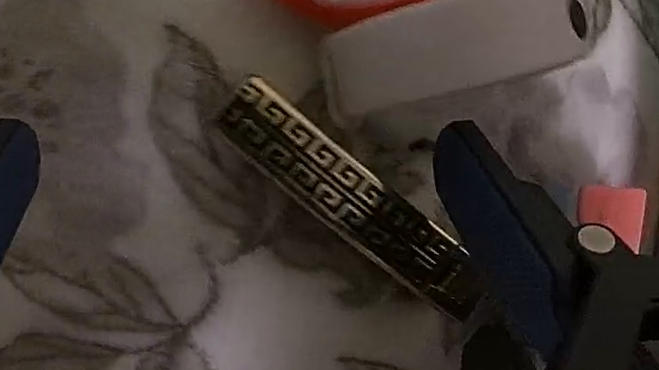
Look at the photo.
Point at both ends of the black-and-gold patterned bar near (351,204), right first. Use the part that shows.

(480,304) and (225,98)

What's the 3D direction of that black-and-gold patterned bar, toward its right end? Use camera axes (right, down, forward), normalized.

x=0.75, y=0.63, z=0.19

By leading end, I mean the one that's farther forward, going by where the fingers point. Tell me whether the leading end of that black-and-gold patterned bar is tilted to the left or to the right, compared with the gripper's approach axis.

Left

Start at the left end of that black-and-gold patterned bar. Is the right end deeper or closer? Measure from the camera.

Deeper

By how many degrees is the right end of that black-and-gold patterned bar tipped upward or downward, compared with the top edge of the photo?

39° down

